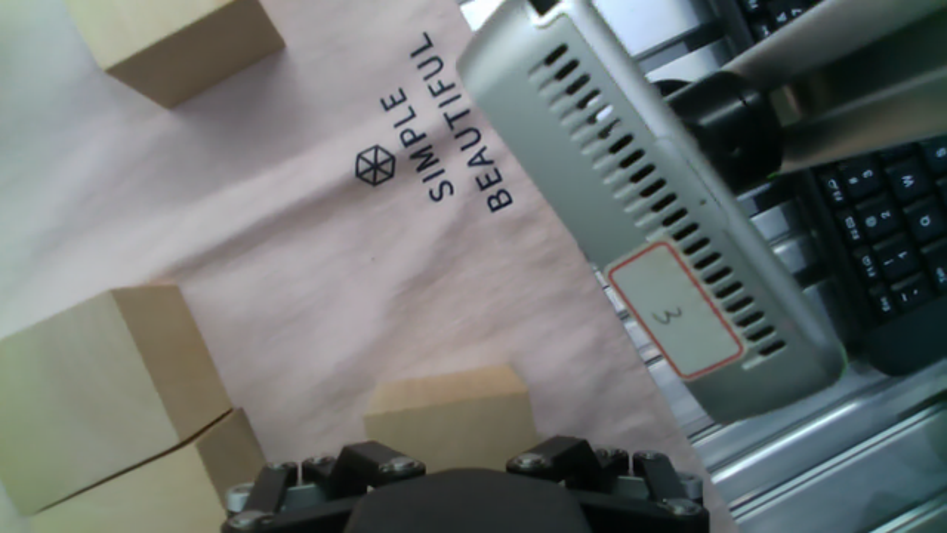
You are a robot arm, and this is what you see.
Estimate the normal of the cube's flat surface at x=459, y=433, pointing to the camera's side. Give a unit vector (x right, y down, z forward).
x=0.05, y=-0.03, z=-1.00

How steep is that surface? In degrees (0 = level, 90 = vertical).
3 deg

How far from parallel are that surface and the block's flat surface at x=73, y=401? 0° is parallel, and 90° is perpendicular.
1 deg

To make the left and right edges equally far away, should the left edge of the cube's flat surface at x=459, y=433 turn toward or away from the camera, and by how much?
Turn it 2 deg away from the camera

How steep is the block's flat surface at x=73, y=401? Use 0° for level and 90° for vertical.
2 deg

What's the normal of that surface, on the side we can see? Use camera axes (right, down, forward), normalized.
x=0.06, y=-0.01, z=-1.00

